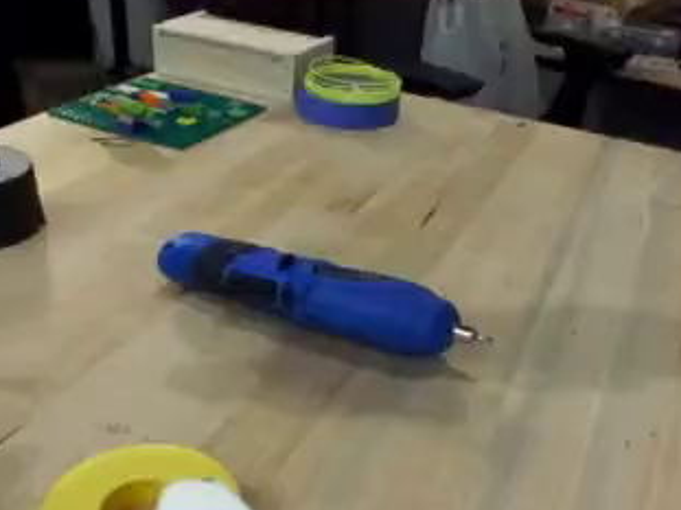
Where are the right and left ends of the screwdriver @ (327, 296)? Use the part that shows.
(488, 342) and (160, 248)

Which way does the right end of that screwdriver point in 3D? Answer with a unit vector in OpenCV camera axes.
x=0.90, y=0.23, z=-0.36

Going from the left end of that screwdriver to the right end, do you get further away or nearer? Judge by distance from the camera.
nearer

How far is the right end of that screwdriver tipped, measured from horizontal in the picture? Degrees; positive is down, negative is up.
16

